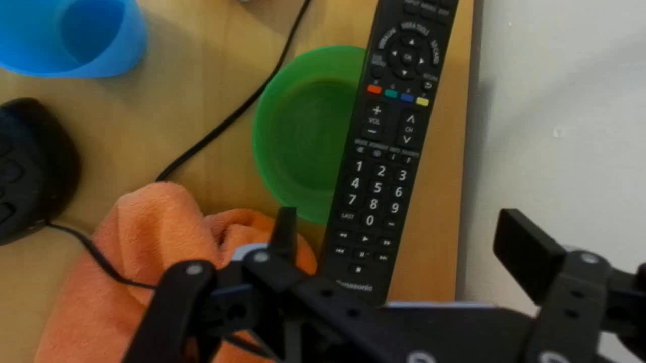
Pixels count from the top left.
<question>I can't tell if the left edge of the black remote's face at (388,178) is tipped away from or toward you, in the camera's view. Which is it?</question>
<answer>toward</answer>
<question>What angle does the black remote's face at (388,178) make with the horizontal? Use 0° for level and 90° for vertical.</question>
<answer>2 degrees</answer>
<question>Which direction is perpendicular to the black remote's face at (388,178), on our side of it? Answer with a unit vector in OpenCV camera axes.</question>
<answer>(0.20, 0.12, -0.97)</answer>
